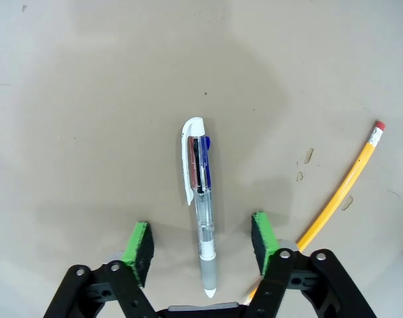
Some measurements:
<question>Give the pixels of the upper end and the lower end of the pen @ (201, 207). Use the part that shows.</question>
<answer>(191, 117) and (212, 297)</answer>
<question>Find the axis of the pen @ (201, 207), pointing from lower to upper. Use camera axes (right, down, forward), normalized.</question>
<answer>x=-0.10, y=-0.93, z=-0.36</answer>
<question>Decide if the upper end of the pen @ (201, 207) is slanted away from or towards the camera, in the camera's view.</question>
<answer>towards</answer>
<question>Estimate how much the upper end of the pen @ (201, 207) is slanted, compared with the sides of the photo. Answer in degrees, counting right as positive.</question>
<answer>-7</answer>
